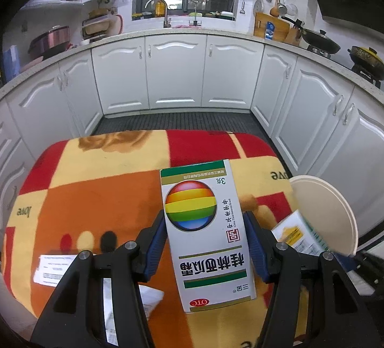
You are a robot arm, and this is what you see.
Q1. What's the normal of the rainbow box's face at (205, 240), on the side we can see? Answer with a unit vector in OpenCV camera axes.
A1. x=-0.04, y=-0.35, z=-0.94

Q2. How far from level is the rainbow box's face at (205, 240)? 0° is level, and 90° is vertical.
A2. 21°

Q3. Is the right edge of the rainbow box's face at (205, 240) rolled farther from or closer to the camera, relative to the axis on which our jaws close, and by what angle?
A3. farther from the camera by 1°

